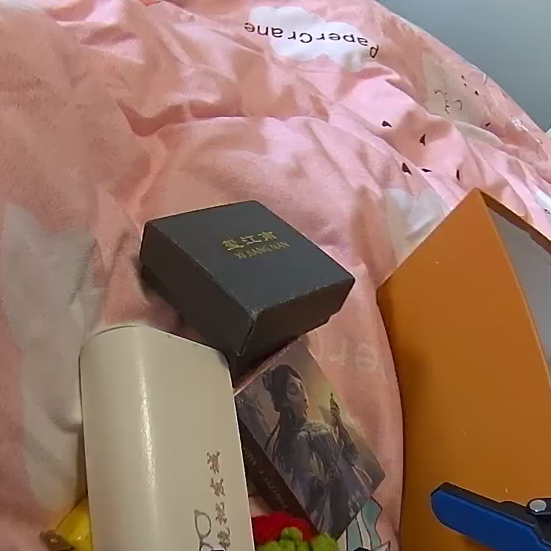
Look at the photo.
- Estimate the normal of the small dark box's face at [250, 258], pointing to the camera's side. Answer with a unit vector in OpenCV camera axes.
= x=0.32, y=-0.76, z=-0.56
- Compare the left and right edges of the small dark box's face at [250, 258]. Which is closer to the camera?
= left
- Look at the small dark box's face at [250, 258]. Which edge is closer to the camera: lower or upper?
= lower
